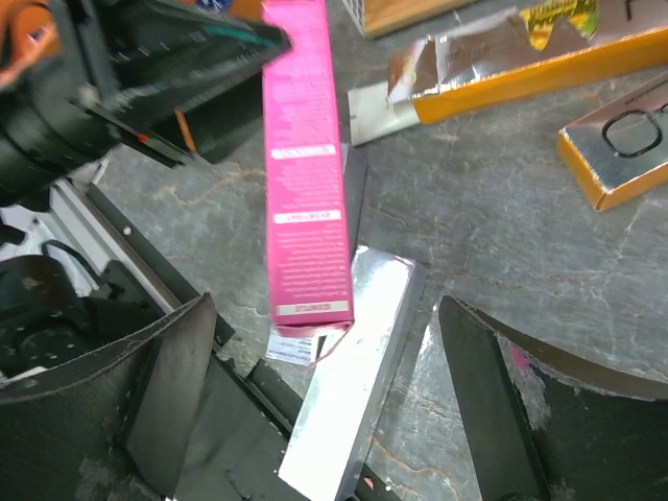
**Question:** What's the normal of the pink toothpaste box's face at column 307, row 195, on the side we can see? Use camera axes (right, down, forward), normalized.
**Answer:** x=-0.03, y=-0.27, z=-0.96

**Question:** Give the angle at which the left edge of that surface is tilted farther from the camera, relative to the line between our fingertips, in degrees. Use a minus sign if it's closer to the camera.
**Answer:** 2

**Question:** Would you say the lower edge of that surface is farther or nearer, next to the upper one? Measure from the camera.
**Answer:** Nearer.

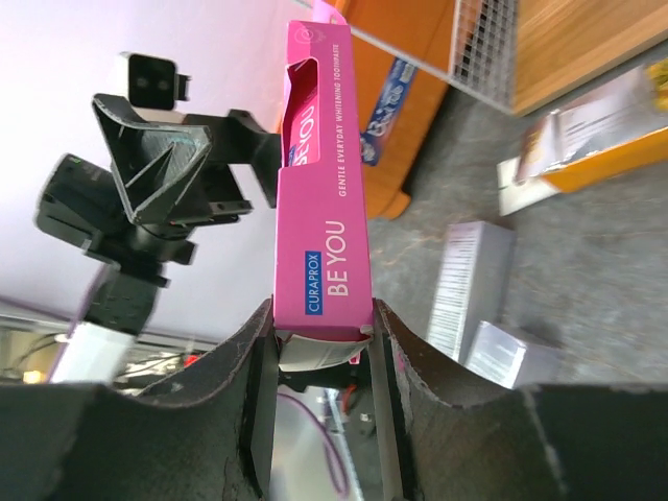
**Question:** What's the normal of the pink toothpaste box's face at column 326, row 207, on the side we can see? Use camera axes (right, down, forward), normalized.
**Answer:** x=0.09, y=-0.48, z=-0.87

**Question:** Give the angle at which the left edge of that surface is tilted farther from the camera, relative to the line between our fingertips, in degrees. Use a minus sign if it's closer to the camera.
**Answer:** -5

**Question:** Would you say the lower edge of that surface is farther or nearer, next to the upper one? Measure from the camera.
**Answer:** Nearer.

